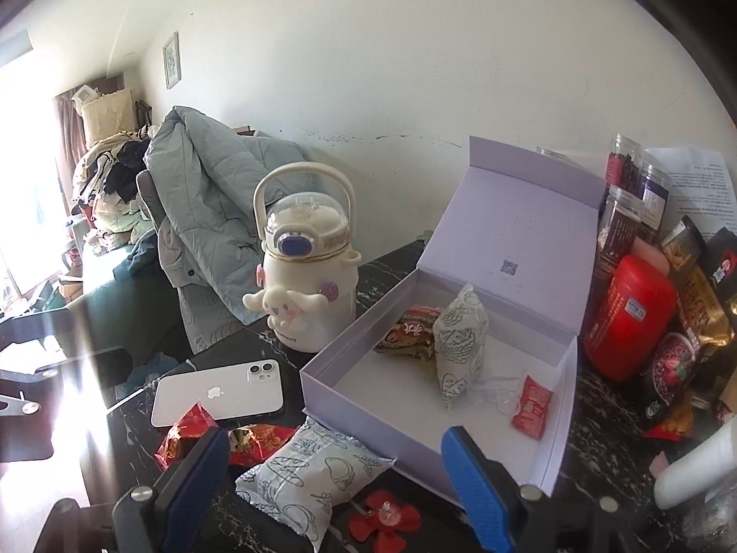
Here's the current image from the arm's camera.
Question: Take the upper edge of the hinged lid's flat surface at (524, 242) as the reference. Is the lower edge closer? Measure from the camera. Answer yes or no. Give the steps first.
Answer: Normal (right, down, forward): [-0.26, -0.52, -0.81]
Result: yes

